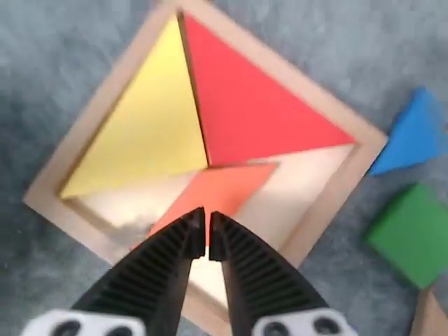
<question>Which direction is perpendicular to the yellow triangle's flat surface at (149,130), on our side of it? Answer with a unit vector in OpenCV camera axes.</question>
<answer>x=-0.03, y=0.03, z=-1.00</answer>
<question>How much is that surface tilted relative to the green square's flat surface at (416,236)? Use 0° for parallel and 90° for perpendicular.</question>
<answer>1 degree</answer>
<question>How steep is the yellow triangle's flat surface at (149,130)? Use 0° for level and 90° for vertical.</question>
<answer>2 degrees</answer>
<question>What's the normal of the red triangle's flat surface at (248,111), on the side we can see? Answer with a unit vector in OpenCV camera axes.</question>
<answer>x=0.02, y=0.02, z=-1.00</answer>
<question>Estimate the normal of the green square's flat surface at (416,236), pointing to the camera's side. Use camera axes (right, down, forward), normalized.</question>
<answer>x=-0.01, y=0.01, z=-1.00</answer>
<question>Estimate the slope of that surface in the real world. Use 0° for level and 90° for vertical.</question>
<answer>2 degrees</answer>
